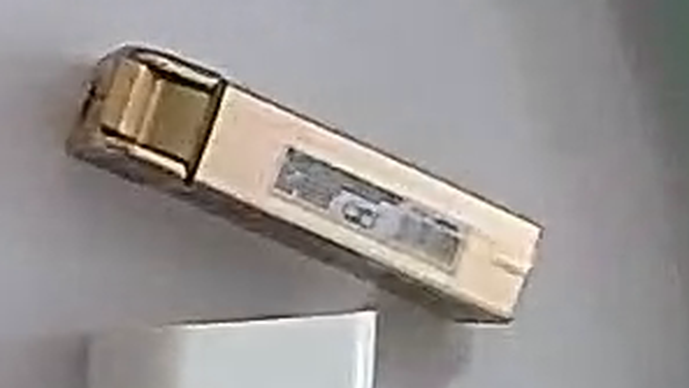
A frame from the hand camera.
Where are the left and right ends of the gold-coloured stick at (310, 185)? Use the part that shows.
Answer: (89, 82) and (525, 288)
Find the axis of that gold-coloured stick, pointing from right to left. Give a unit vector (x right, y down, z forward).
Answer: [-0.85, -0.39, -0.36]
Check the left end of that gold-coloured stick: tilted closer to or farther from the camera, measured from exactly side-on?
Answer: closer
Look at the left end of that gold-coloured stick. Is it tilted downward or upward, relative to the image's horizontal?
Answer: up
